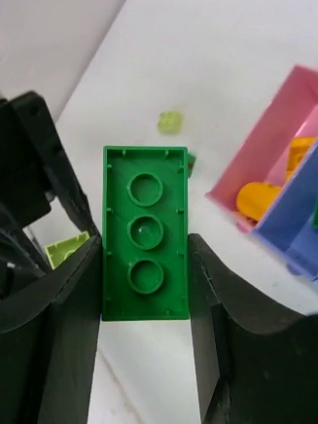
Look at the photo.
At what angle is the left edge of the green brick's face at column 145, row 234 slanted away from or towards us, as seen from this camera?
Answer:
0 deg.
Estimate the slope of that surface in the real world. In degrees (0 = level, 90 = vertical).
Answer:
46 deg.
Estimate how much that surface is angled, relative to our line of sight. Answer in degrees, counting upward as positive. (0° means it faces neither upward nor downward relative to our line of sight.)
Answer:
5
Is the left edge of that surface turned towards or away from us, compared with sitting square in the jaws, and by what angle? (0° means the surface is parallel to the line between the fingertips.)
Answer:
3 deg towards us.
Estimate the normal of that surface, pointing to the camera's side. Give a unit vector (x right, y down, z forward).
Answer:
(0.04, -0.15, -0.99)
